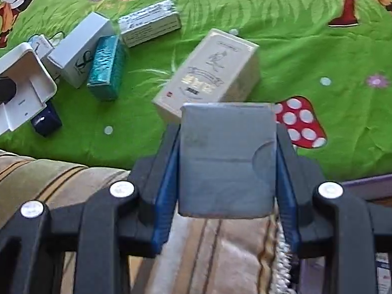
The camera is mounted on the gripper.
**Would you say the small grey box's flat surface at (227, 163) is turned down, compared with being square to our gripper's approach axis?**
nope

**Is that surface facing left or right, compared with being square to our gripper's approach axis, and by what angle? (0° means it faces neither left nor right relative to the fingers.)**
left by 3°

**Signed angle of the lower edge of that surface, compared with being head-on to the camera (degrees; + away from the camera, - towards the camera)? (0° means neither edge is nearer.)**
0

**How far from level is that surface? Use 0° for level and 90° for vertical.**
21°

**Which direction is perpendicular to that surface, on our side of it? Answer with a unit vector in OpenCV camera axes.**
(-0.14, -0.05, -0.99)

